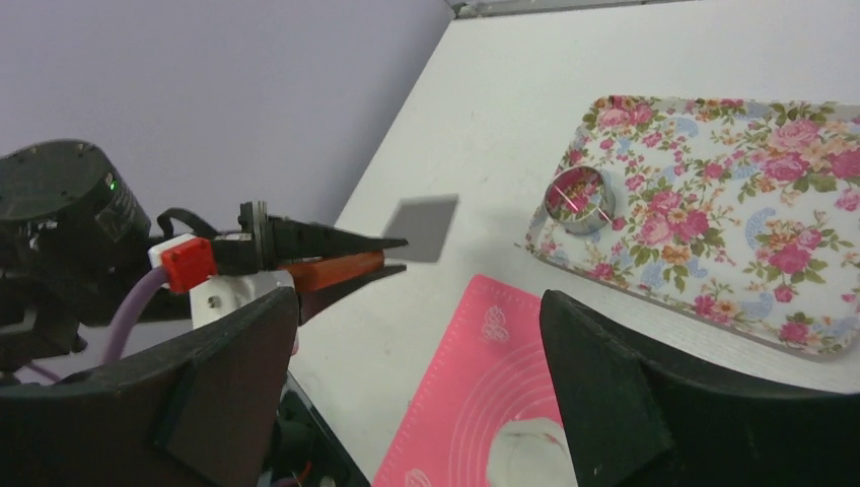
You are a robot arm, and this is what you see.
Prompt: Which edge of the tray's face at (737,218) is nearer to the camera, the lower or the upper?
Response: lower

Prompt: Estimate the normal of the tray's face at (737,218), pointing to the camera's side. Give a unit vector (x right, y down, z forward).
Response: x=-0.62, y=-0.38, z=-0.68

